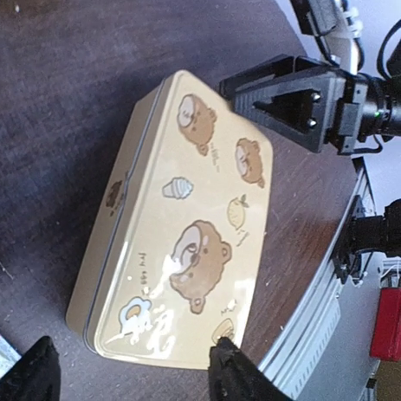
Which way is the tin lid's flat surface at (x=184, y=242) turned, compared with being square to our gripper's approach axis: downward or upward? up
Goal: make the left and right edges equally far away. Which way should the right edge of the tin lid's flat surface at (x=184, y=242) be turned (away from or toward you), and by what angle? turn it 40° toward me
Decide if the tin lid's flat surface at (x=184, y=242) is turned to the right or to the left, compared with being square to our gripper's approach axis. right
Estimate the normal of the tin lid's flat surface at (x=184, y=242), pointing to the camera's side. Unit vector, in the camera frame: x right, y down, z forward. (0.68, -0.12, -0.72)
